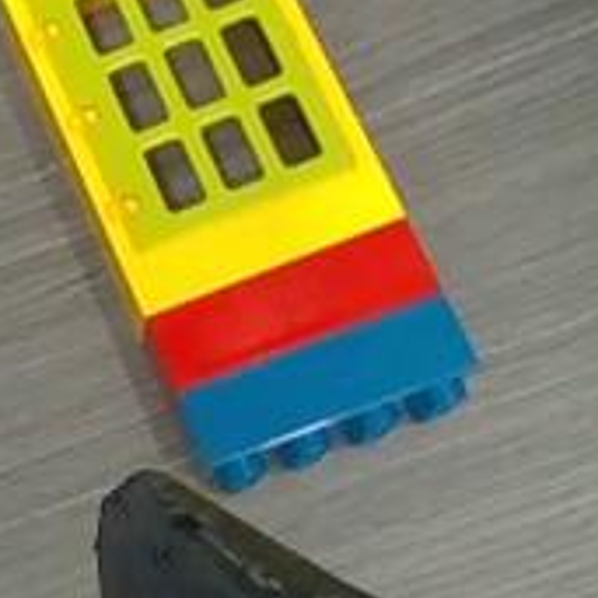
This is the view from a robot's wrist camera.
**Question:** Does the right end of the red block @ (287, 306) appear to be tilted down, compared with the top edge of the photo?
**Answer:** No

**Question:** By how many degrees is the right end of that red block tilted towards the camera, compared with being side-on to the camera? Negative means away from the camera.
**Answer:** -11

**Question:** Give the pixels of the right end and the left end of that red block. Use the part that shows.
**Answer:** (424, 249) and (156, 361)

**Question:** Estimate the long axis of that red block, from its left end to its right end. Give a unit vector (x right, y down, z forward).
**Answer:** x=0.90, y=-0.39, z=0.20

